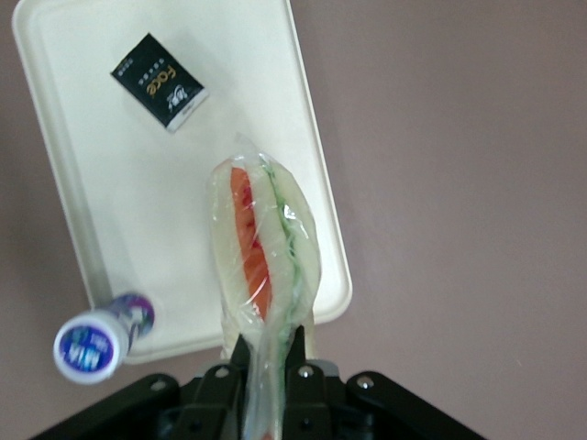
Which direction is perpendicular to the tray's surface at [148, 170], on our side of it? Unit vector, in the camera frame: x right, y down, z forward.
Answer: x=0.00, y=0.08, z=-1.00
